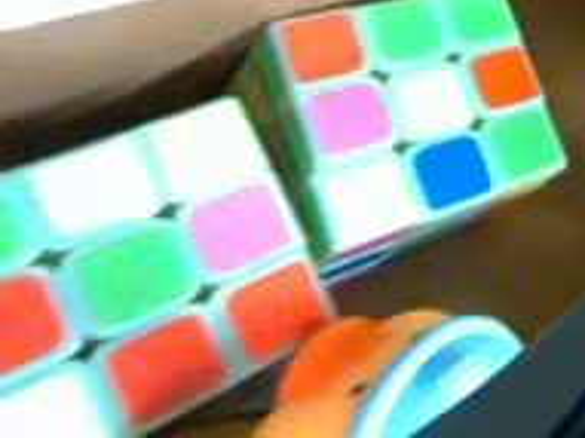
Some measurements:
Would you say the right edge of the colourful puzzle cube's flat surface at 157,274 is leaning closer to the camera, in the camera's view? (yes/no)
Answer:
No
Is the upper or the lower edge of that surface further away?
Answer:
Upper
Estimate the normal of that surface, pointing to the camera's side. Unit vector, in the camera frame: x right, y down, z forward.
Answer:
[0.22, -0.24, -0.95]
